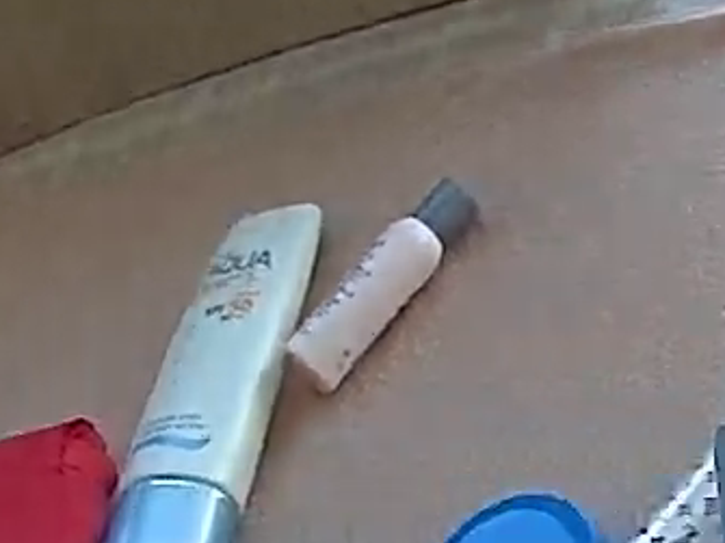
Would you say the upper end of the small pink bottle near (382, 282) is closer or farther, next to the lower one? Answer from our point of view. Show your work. Ends: upper (466, 190); lower (301, 376)
Axis, lower to upper (right, down, forward): (0.66, -0.71, 0.25)
Result: Farther.
